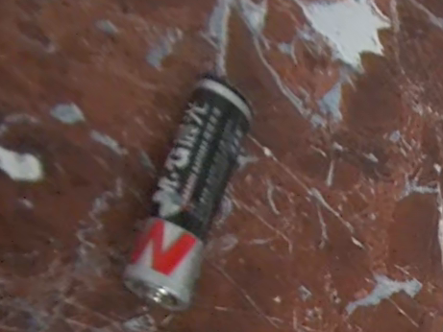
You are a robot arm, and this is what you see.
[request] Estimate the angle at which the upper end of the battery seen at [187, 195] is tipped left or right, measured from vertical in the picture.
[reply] right by 18 deg
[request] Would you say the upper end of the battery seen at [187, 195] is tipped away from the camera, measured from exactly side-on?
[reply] yes
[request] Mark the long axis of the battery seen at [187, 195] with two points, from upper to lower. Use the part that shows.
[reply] [224, 81] and [153, 304]
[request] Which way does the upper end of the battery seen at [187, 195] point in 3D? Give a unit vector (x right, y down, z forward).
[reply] x=0.35, y=-0.81, z=0.47
